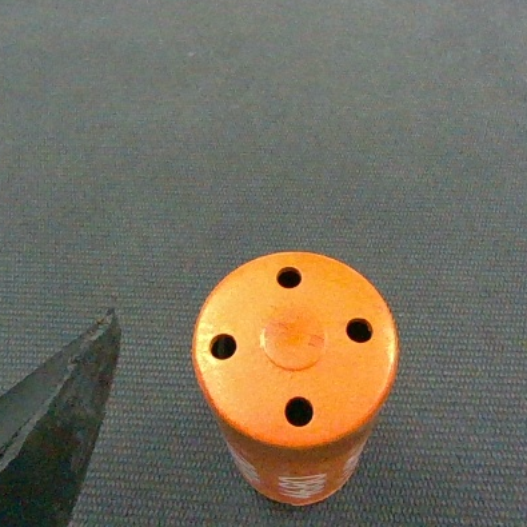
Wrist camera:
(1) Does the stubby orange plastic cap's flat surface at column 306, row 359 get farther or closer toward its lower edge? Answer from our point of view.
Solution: closer
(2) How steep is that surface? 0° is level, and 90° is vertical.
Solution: 0°
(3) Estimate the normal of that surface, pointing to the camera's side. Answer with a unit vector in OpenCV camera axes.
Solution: [-0.03, -0.57, -0.82]
